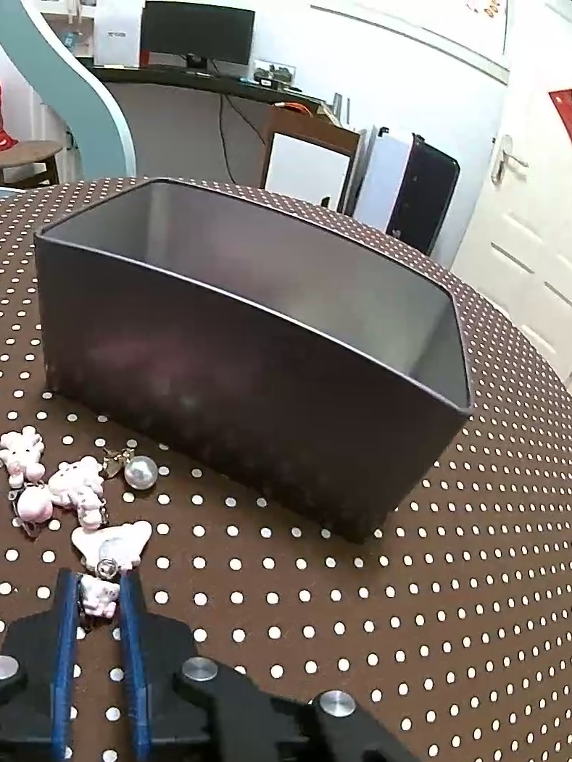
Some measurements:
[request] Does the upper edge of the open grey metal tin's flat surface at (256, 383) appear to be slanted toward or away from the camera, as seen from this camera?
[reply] Toward the camera
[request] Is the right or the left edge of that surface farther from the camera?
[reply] The left edge
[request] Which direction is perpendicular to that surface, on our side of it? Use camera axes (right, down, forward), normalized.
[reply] (-0.26, 0.54, -0.80)
